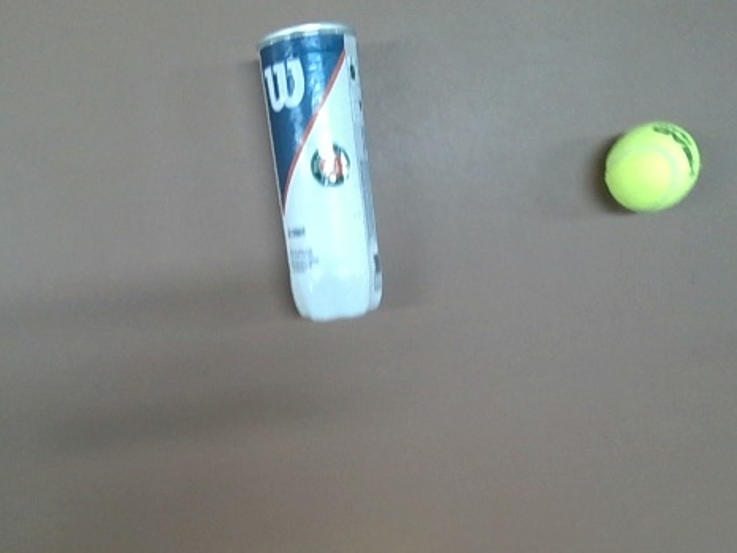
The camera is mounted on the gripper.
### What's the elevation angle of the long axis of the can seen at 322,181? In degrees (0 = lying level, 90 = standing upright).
1°

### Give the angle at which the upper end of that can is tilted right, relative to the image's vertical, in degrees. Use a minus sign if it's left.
-8

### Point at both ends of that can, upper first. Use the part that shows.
301,24 and 340,319

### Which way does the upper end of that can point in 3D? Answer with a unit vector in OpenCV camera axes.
(-0.12, -0.98, -0.12)

